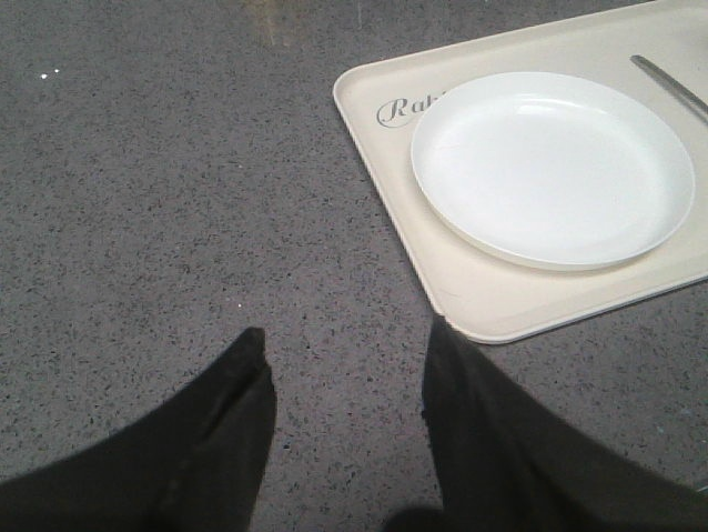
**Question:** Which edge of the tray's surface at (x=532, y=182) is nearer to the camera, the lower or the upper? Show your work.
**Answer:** Normal (right, down, forward): [-0.04, -0.58, -0.81]
Result: Lower.

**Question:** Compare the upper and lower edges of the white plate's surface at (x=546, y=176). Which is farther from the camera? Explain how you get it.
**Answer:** Normal (right, down, forward): [-0.05, -0.57, -0.82]
Result: Upper.

